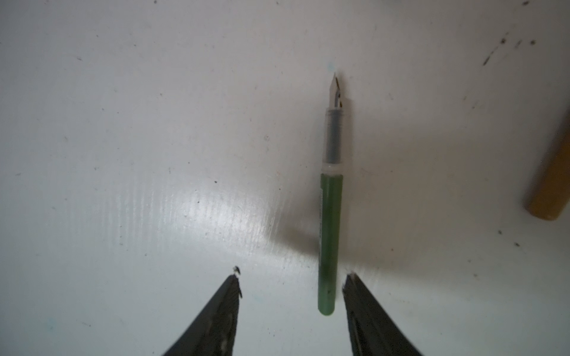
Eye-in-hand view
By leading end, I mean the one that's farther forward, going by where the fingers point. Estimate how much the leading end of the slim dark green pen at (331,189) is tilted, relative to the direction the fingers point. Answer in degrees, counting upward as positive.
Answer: 70
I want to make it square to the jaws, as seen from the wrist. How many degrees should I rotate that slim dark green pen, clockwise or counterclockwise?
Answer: turn it 2 degrees counterclockwise
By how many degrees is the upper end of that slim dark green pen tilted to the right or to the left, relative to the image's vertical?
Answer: 3 degrees to the right
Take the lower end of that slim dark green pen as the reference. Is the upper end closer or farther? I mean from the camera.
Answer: closer
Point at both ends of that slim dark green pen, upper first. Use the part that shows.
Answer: (336,73) and (326,315)
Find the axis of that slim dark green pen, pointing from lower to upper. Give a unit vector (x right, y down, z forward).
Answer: (0.02, -0.99, -0.14)
